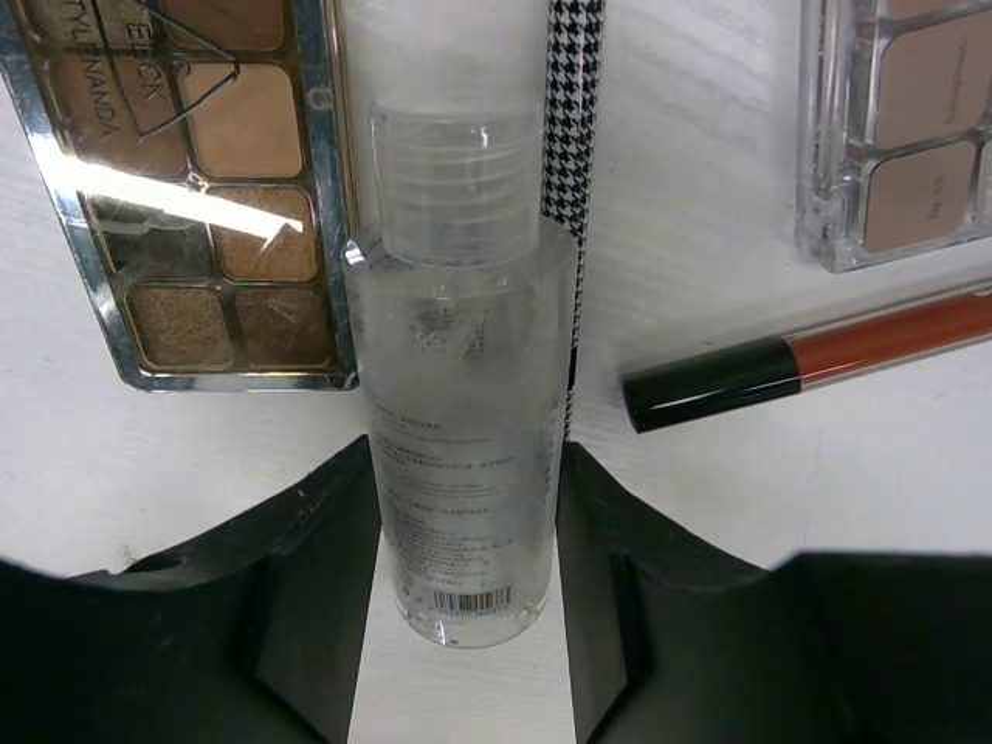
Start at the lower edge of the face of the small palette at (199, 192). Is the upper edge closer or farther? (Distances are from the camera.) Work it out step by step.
Normal (right, down, forward): x=0.09, y=0.57, z=-0.82
Result: Closer

